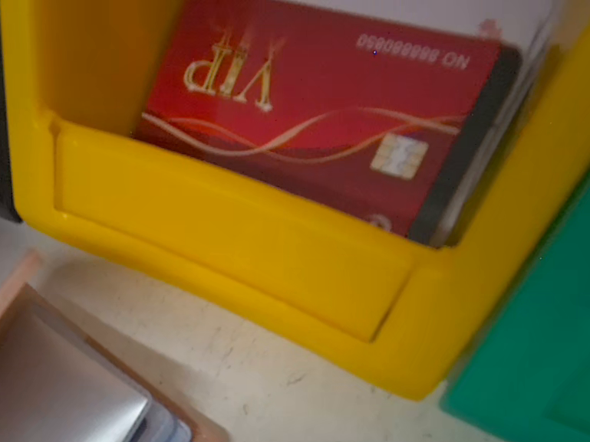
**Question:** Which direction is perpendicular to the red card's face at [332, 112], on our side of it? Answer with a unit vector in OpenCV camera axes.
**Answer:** (-0.11, -0.33, -0.94)

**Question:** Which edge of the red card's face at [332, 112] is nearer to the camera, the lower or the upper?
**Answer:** the lower edge

